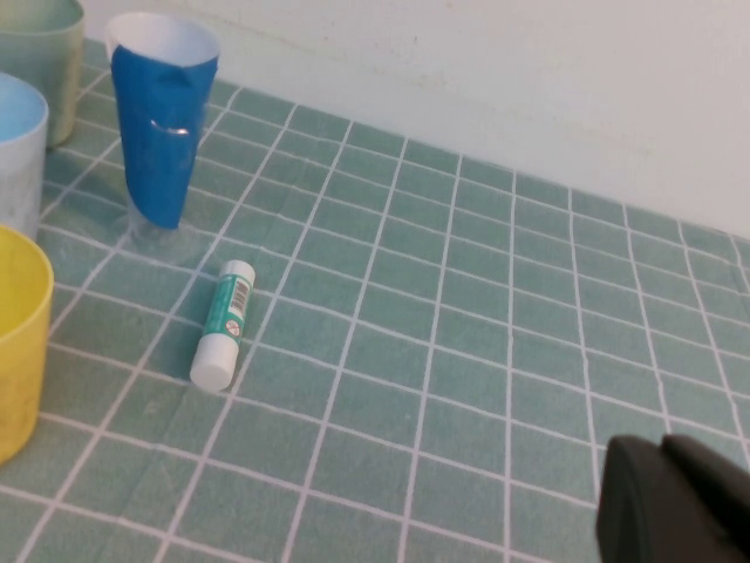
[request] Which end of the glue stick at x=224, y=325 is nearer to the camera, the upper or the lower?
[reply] Lower.
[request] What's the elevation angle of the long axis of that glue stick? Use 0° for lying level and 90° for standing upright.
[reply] 0°.
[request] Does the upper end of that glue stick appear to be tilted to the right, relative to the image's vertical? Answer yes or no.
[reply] Yes.
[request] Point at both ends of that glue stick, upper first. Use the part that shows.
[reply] x=241, y=261 and x=207, y=390
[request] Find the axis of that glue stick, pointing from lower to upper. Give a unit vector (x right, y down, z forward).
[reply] (0.02, -0.64, 0.77)
